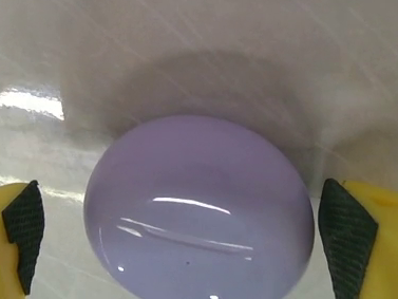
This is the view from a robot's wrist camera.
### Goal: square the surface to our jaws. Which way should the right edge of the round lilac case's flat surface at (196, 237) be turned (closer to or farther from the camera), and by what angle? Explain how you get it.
Normal (right, down, forward): (-0.13, 0.56, -0.82)
Line between the fingertips: (1.00, -0.02, 0.04)
Result: turn it 10° farther from the camera

